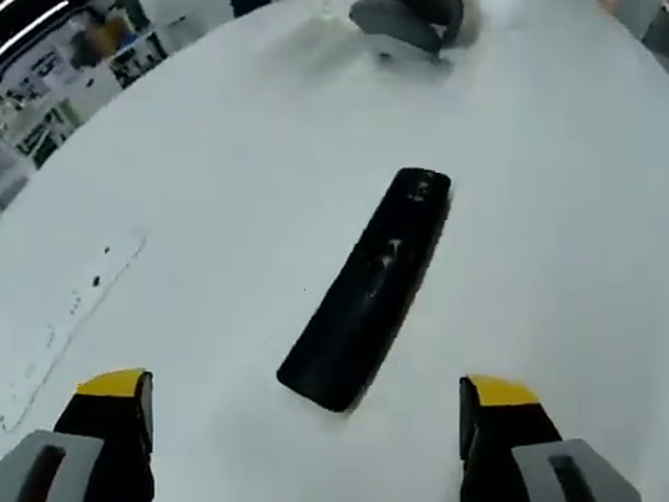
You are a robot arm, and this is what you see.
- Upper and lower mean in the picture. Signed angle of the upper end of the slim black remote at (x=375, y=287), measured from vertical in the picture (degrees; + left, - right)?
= -27
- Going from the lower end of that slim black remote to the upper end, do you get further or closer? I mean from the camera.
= further
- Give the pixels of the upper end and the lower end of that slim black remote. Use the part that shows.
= (x=430, y=168) and (x=311, y=400)
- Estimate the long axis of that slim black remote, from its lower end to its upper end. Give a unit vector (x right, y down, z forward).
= (0.47, -0.80, 0.37)
